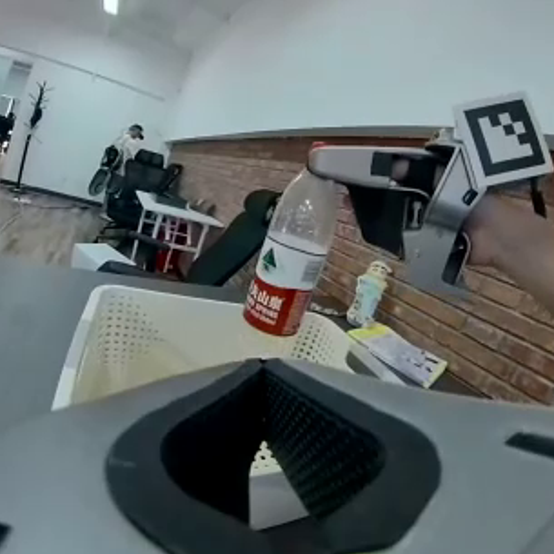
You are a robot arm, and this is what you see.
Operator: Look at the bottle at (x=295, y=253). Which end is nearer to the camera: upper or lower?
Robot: the upper end
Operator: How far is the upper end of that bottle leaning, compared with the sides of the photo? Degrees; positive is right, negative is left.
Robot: 17
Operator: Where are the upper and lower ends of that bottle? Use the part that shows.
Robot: (x=319, y=173) and (x=269, y=333)
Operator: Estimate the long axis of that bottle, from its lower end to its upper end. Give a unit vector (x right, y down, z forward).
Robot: [0.29, -0.92, -0.27]
